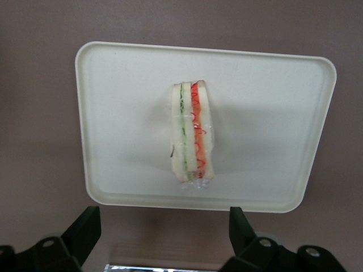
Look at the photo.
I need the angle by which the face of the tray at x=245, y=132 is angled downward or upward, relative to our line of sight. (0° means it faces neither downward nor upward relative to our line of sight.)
Downward by 19°
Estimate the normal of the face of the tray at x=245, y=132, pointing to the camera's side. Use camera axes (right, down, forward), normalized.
x=-0.01, y=0.32, z=-0.95
